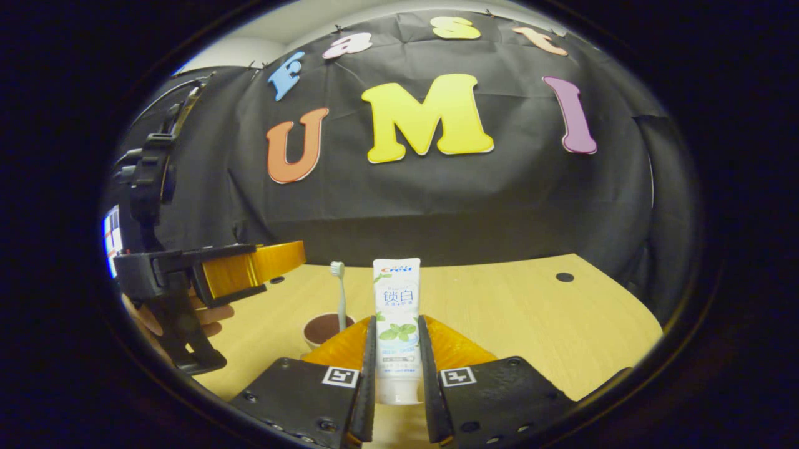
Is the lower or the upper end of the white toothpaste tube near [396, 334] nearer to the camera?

the lower end

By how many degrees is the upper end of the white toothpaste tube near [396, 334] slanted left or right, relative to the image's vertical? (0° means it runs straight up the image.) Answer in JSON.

{"direction": "left", "degrees": 3}

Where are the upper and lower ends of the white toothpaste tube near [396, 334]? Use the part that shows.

[393, 259] and [401, 404]

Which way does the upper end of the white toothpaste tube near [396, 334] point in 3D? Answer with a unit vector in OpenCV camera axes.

(-0.05, -0.74, 0.67)

